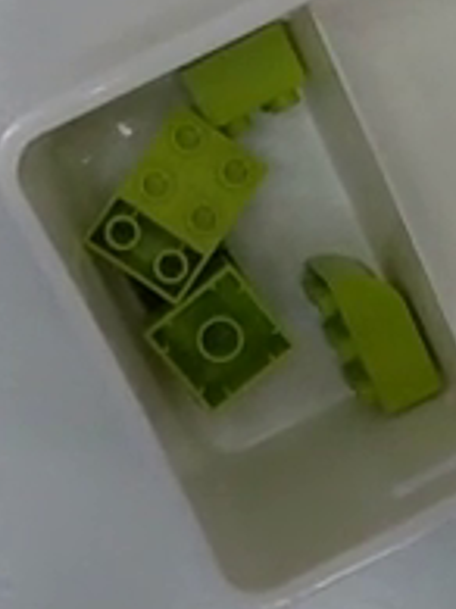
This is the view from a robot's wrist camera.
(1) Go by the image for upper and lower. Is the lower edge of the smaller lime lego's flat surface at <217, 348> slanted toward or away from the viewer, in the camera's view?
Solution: away from the viewer
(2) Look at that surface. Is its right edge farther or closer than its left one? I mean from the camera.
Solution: farther
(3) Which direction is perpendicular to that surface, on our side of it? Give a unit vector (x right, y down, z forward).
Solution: [0.35, 0.26, -0.90]
